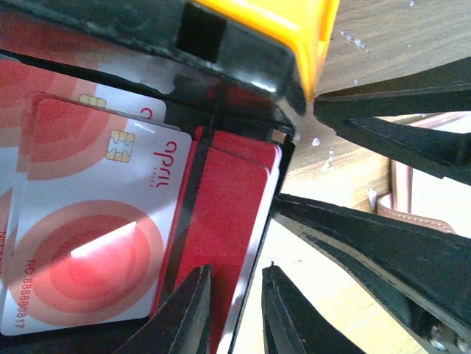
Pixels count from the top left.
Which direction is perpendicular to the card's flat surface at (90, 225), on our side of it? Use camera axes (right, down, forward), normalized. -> x=0.46, y=0.24, z=-0.85
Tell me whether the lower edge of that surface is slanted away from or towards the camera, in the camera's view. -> Away
